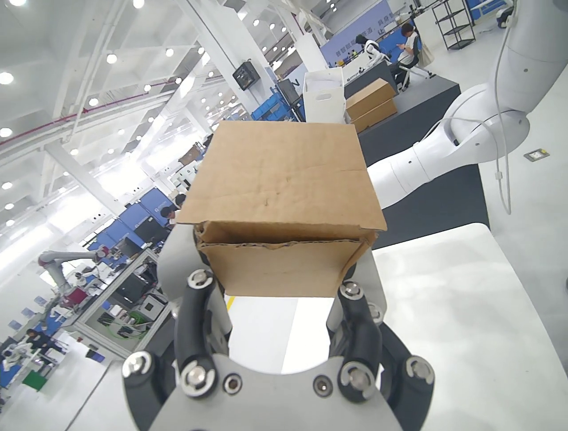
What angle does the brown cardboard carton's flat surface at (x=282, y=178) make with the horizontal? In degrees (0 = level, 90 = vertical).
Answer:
42°
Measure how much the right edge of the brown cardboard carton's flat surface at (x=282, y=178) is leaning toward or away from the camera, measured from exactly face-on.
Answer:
1° toward the camera
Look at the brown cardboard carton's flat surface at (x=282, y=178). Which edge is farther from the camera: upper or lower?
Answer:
the upper edge
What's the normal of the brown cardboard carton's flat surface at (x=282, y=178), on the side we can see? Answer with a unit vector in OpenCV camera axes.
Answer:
(-0.01, -0.63, -0.78)
